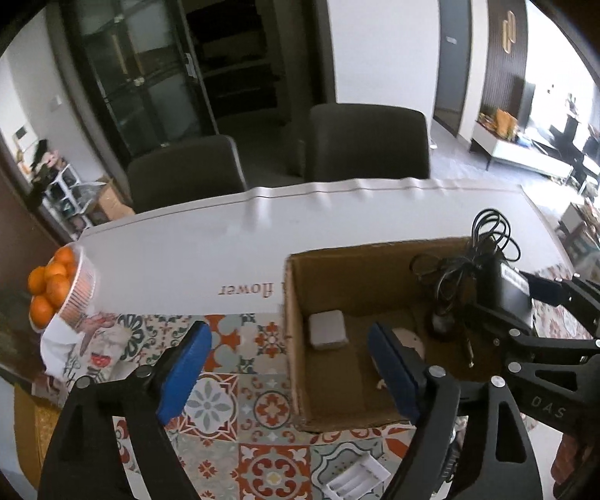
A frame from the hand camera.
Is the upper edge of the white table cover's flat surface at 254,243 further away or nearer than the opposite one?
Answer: further away
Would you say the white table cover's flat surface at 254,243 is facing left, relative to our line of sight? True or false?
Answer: true
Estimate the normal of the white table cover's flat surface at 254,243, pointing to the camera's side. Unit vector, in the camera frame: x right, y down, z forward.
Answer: [-0.09, -0.61, -0.79]
